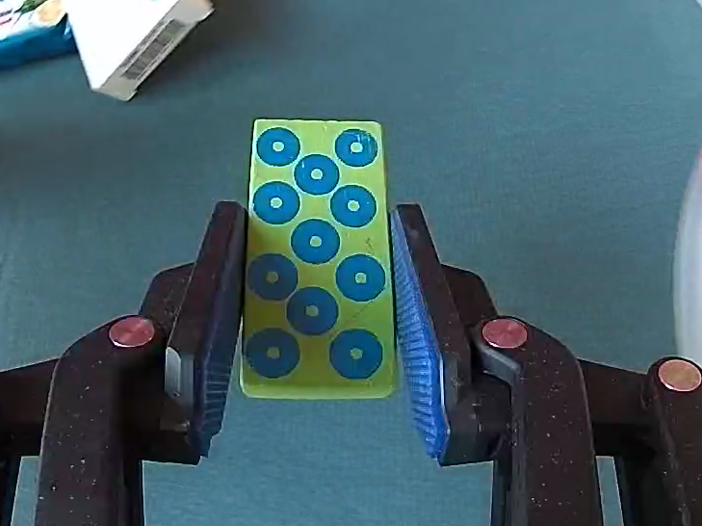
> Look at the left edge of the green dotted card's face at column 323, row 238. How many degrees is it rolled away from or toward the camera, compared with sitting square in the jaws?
2 degrees toward
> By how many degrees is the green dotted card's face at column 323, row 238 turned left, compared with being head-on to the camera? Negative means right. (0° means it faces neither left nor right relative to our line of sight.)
-3
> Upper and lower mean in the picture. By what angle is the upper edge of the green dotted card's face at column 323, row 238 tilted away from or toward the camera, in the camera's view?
23 degrees away
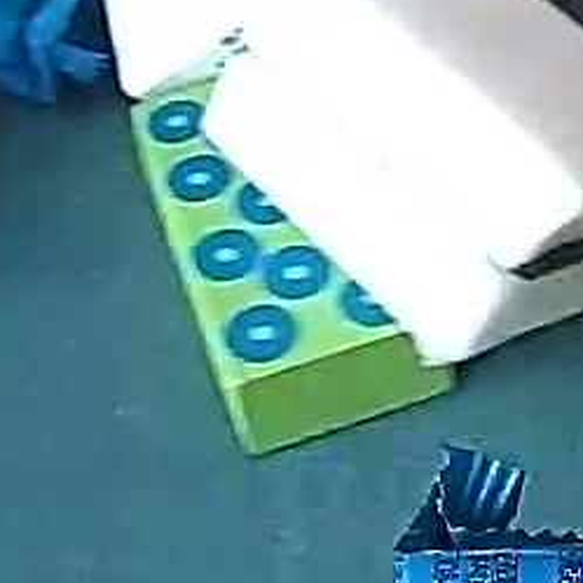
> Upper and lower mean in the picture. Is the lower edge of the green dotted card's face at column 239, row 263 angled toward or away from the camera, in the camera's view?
Toward
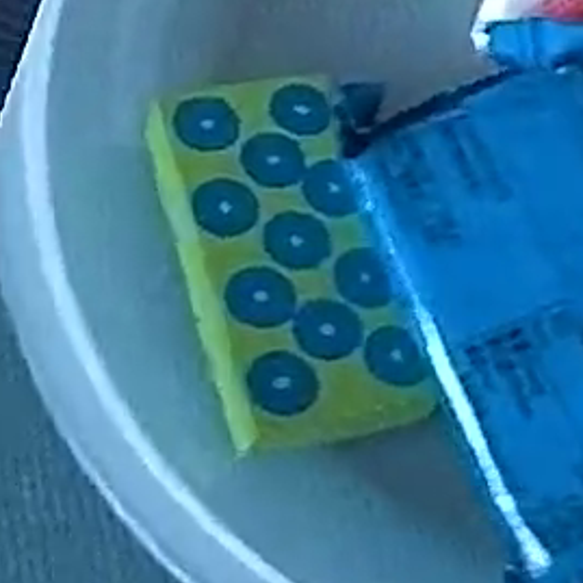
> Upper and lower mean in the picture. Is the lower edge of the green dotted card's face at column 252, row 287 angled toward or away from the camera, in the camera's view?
Toward
